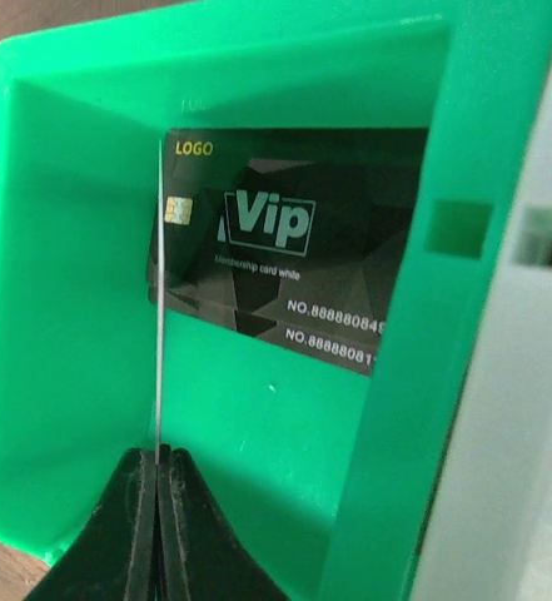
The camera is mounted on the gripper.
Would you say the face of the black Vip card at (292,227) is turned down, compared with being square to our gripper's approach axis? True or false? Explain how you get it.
Normal (right, down, forward): [-0.46, 0.06, -0.88]
Fingers: [-0.21, -0.42, 0.88]
Result: False.
